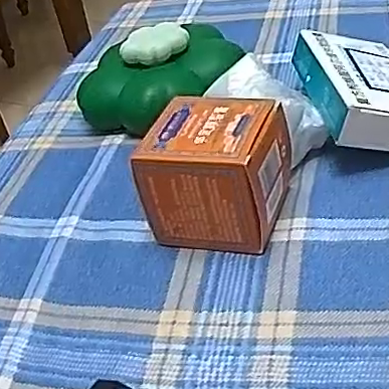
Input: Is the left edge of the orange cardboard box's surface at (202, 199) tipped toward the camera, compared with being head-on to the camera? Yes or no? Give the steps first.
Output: Normal (right, down, forward): (-0.35, 0.61, -0.71)
Result: no
